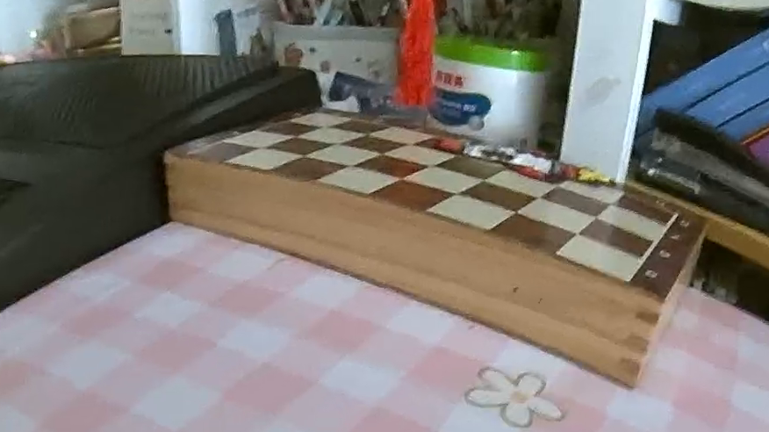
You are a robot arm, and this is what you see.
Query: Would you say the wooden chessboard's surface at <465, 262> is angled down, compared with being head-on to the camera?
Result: yes
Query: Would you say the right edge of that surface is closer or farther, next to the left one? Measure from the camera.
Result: closer
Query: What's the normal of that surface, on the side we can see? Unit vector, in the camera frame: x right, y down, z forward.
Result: x=-0.52, y=0.22, z=-0.83
